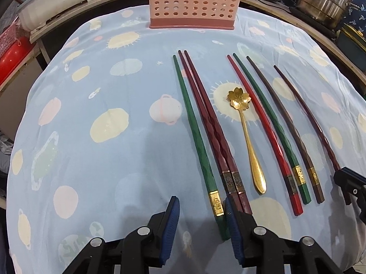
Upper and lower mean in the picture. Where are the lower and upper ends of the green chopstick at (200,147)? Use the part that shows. (226,240) and (174,55)
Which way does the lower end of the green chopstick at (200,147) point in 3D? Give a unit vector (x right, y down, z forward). x=0.19, y=0.82, z=-0.53
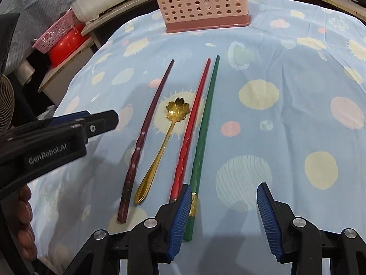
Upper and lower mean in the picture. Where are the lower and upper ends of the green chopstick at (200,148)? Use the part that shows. (188,241) and (217,55)
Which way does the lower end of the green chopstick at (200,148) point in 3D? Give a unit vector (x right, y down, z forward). x=-0.19, y=0.83, z=-0.52
